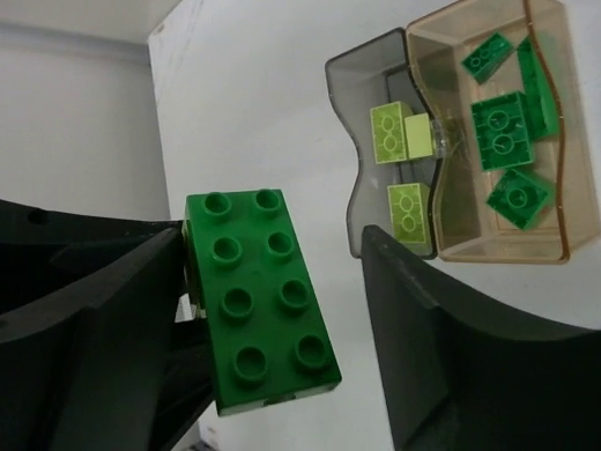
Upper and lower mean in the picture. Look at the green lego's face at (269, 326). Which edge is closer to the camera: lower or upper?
The lower edge
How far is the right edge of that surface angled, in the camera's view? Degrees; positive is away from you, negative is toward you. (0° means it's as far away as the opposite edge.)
5
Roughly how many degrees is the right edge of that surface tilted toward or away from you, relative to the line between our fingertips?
Away from me by 7 degrees
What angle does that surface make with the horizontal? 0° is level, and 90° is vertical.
72 degrees
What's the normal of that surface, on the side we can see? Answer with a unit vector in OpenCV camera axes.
[0.13, -0.60, -0.79]
